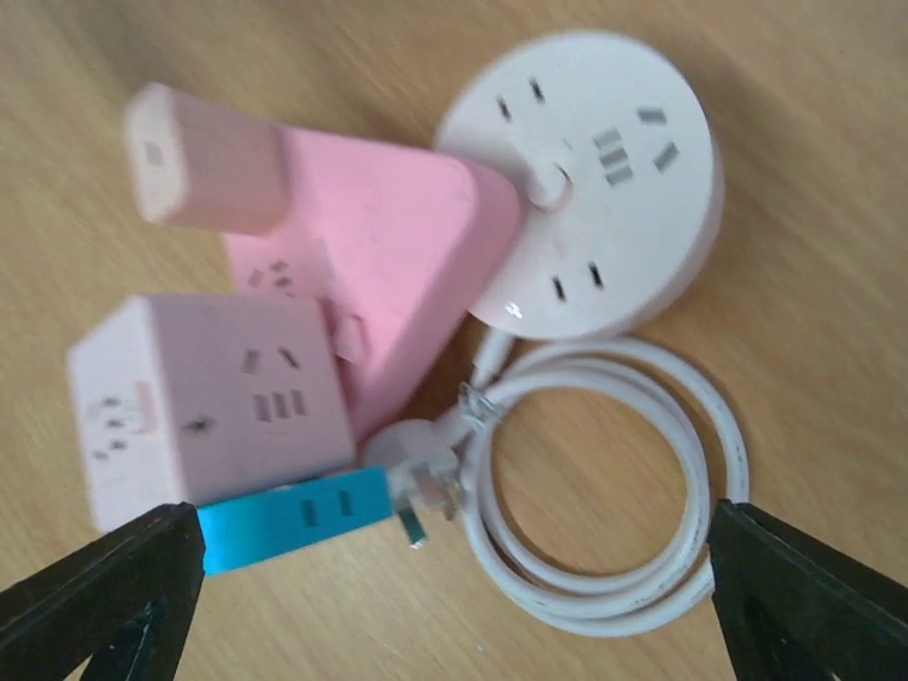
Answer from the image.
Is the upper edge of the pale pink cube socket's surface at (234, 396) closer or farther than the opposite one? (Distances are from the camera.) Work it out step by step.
Normal (right, down, forward): [0.74, -0.30, -0.61]
Result: farther

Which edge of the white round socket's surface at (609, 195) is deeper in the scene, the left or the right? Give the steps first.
Normal (right, down, forward): [-0.47, 0.01, -0.88]
Result: left

